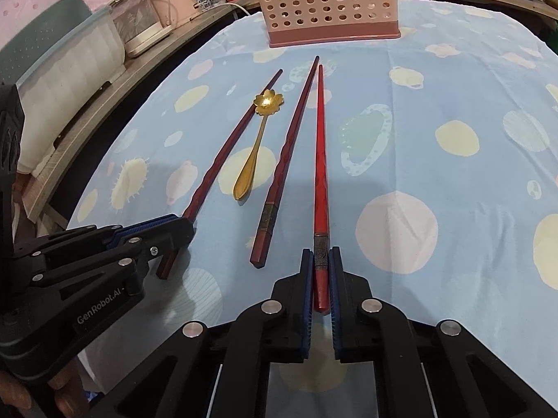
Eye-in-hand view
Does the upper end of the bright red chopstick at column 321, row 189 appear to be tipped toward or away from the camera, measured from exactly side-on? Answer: Away from the camera.
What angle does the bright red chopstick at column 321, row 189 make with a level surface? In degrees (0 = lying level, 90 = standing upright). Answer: 3°.
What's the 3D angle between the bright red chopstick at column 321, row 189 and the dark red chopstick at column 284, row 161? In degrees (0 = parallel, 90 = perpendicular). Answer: 9°.
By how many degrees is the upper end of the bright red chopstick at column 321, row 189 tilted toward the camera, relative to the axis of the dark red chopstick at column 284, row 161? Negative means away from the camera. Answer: -5
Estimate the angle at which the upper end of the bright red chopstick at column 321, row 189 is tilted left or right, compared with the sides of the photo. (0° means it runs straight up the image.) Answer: 0°.
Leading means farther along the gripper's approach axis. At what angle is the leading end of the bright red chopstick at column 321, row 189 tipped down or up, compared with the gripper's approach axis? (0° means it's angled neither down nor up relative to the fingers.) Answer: 37° up.
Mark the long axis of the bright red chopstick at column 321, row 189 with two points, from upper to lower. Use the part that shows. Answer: column 320, row 65 and column 321, row 313
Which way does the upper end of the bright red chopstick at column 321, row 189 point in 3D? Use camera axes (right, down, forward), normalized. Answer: [0.09, -0.82, 0.56]
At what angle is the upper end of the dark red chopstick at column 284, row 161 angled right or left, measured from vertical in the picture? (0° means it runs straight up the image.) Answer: 16° right.
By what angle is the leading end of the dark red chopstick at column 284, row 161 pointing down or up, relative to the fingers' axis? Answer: 41° up.
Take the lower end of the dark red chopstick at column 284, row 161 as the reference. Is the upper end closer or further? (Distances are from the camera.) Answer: Further.
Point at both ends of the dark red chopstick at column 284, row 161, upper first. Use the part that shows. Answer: column 317, row 56 and column 256, row 267
